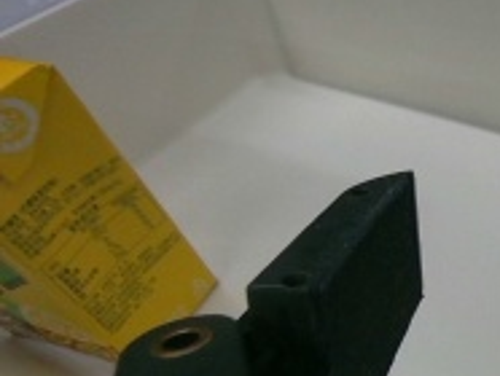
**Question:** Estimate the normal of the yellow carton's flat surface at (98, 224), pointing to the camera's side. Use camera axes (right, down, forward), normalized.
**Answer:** x=0.75, y=0.17, z=-0.64

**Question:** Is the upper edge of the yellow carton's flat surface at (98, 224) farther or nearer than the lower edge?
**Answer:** nearer

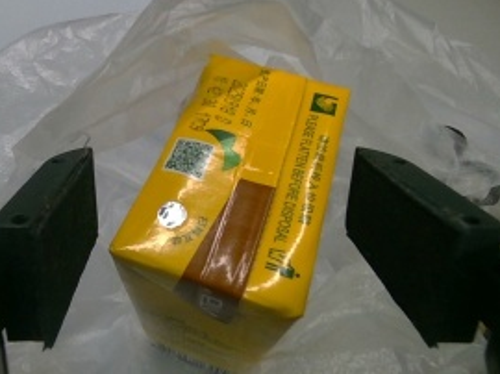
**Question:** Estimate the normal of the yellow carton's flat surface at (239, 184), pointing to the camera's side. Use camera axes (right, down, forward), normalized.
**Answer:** x=0.14, y=-0.49, z=-0.86

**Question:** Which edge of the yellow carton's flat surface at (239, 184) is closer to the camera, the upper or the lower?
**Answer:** lower

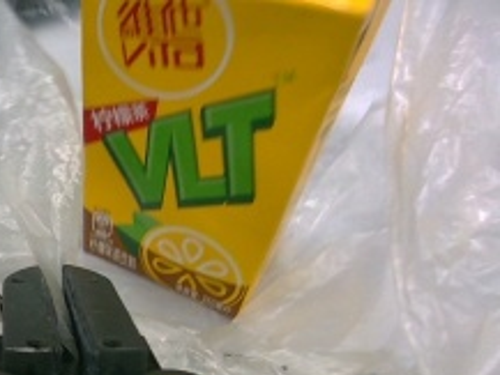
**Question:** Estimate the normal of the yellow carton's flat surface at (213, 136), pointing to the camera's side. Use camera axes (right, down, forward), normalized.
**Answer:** x=-0.30, y=0.57, z=-0.77

